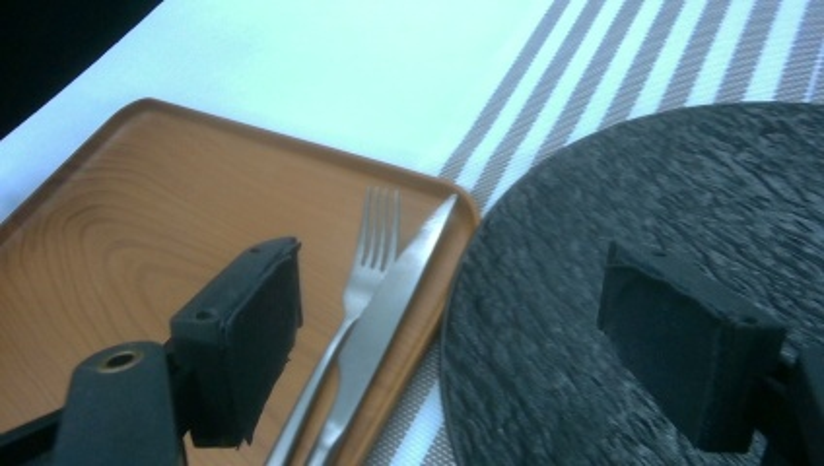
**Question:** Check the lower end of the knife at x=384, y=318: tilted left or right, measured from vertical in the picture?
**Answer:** left

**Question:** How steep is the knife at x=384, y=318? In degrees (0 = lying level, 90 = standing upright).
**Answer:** 4°

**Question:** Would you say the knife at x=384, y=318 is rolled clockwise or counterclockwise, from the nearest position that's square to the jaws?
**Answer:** clockwise

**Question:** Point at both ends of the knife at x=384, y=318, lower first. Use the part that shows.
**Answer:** x=310, y=464 and x=448, y=191

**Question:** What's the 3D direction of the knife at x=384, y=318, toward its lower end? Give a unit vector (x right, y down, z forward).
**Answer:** x=-0.44, y=0.84, z=-0.31

